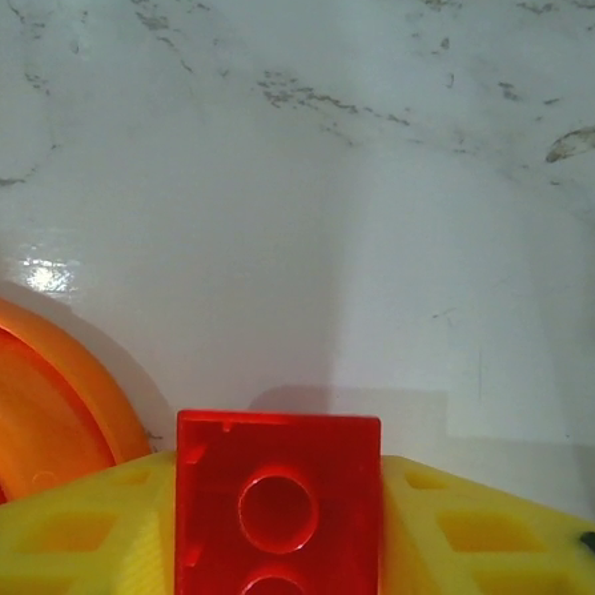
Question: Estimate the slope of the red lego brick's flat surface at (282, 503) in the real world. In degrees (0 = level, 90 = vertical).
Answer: 5 deg.

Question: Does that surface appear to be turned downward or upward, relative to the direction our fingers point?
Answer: Upward.

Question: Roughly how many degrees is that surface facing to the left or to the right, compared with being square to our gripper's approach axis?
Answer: 1 deg to the left.

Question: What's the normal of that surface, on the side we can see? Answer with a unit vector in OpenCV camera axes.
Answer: x=0.01, y=0.02, z=-1.00

